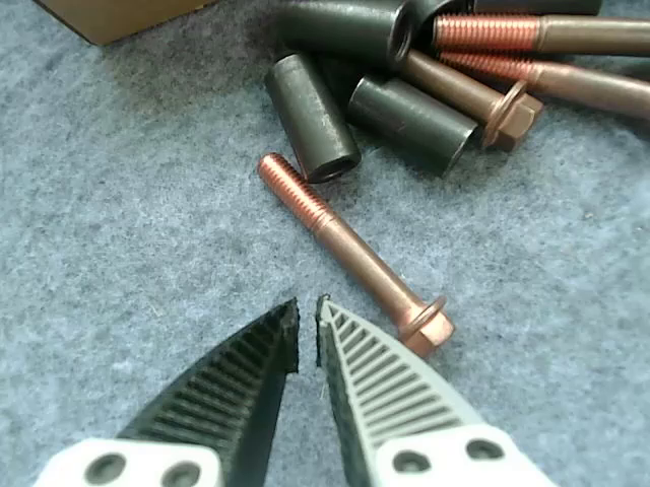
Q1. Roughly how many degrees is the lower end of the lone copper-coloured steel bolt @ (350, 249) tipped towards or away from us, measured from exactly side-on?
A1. 14 degrees towards us

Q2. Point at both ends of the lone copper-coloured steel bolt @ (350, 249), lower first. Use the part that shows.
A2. (441, 344) and (262, 158)

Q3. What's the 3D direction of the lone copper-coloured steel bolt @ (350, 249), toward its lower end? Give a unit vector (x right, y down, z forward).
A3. [0.66, 0.70, -0.27]

